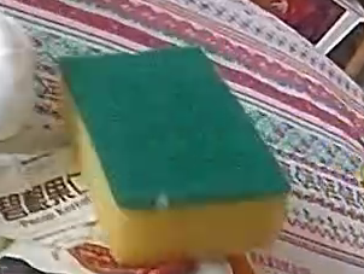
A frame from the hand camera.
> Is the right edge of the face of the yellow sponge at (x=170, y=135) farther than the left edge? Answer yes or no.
Yes.
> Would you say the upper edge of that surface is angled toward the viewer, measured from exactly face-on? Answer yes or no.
No.
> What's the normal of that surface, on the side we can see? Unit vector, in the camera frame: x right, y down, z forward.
x=0.19, y=-0.71, z=-0.68
